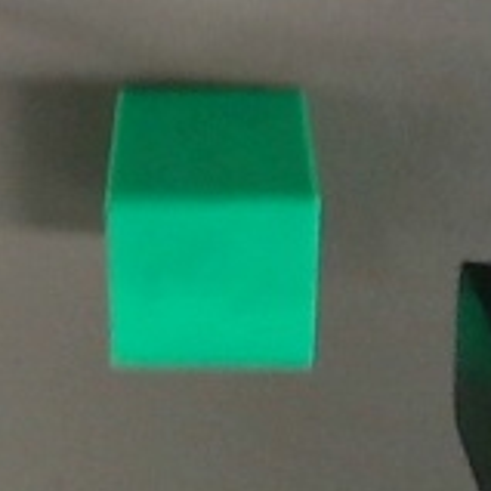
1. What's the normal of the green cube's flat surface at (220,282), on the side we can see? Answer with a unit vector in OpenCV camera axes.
(-0.02, 0.55, -0.84)
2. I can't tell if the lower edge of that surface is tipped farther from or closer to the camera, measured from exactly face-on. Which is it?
farther
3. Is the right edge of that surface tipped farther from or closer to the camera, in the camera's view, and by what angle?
closer by 3°
